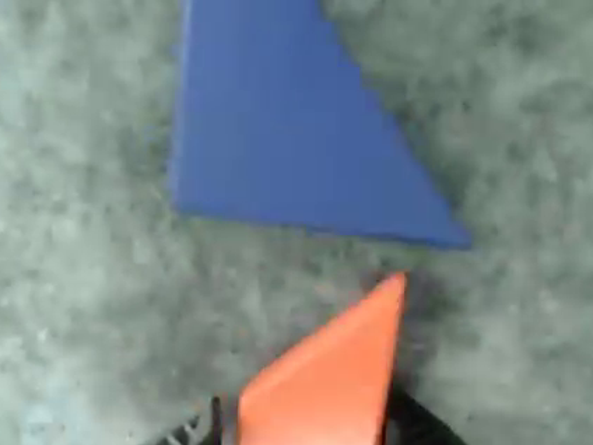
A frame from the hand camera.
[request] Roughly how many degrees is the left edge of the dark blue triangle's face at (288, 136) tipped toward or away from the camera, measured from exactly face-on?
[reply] 0°
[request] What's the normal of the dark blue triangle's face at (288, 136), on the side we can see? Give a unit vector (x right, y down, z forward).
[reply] (0.01, 0.23, -0.97)
